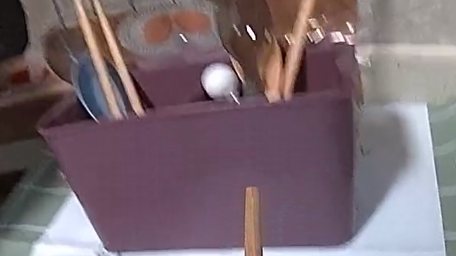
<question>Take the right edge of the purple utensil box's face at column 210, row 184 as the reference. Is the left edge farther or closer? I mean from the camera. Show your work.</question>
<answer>Normal (right, down, forward): [-0.18, 0.51, -0.84]
Result: farther</answer>
